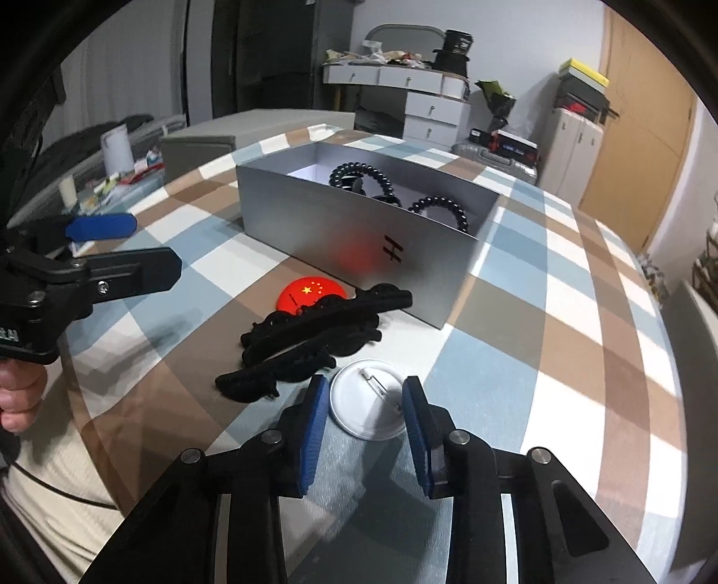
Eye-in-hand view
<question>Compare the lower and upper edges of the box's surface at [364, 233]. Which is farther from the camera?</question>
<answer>lower</answer>
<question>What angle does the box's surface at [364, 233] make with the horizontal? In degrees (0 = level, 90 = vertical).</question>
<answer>89°</answer>
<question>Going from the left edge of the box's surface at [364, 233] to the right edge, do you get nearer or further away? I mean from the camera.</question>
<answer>nearer</answer>
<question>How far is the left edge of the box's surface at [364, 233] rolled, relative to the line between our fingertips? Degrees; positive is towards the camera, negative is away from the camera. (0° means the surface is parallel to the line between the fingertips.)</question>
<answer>-32</answer>
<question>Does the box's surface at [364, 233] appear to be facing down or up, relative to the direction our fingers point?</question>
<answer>down</answer>
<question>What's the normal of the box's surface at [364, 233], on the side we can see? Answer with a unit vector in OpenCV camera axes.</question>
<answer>x=-0.55, y=0.53, z=-0.64</answer>
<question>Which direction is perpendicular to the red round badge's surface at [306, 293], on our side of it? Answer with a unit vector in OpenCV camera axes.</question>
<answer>x=0.10, y=-0.70, z=-0.71</answer>
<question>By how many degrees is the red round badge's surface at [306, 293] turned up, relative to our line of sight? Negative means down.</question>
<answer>44</answer>
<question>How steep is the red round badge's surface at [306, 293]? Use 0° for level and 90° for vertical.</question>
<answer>3°</answer>
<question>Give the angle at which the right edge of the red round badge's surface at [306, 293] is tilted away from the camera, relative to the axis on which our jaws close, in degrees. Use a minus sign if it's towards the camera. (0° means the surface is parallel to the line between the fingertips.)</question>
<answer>6</answer>
